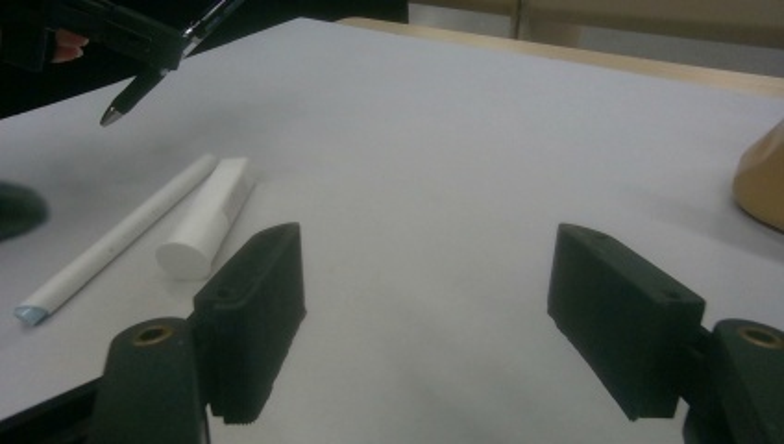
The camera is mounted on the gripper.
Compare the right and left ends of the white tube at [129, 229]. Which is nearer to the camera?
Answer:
left
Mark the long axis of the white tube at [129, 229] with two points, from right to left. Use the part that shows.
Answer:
[213, 156] and [23, 319]
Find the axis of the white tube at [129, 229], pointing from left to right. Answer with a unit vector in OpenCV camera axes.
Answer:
[0.32, -0.65, 0.69]
